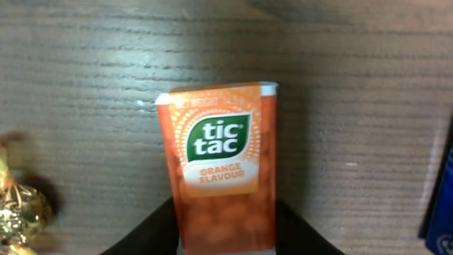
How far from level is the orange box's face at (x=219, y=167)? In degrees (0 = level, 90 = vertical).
4°
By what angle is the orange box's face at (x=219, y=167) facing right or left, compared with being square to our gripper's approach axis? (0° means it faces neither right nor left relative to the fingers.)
right by 5°
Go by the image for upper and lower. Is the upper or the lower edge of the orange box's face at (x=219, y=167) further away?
the lower edge
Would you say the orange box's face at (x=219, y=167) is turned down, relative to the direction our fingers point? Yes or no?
no
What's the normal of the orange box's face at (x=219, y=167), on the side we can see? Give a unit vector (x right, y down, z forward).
x=0.04, y=0.21, z=-0.98
